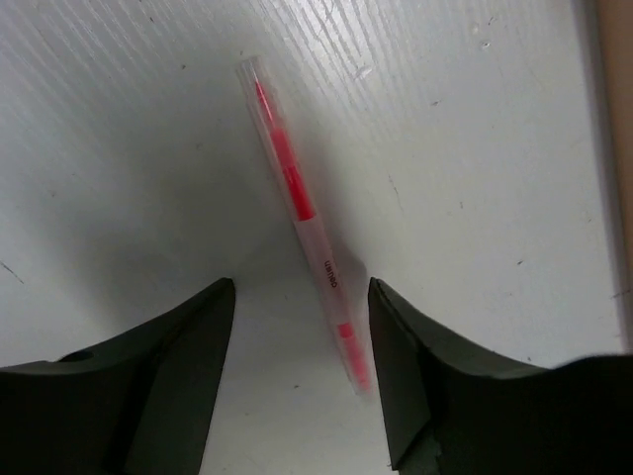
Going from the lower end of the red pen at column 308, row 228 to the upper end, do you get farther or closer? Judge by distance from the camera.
closer

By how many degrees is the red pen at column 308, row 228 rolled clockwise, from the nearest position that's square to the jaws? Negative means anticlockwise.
-19

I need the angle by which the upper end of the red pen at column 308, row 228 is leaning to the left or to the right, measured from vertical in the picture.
to the left by 20 degrees

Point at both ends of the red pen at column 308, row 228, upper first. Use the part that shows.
column 248, row 59 and column 367, row 391

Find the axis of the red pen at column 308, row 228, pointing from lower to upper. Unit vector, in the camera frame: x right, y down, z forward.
[-0.30, -0.84, -0.45]

